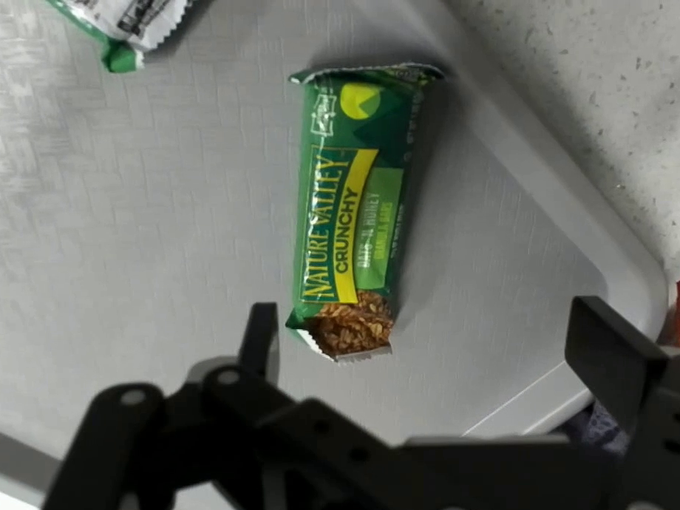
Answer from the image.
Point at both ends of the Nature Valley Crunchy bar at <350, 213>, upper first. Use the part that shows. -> <364, 58> and <337, 359>
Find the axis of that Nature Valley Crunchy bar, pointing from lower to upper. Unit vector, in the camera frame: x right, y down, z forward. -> x=0.07, y=-0.88, z=-0.47
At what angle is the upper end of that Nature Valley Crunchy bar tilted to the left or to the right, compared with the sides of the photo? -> 5° to the right.
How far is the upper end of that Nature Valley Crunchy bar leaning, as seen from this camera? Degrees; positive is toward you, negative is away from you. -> 26
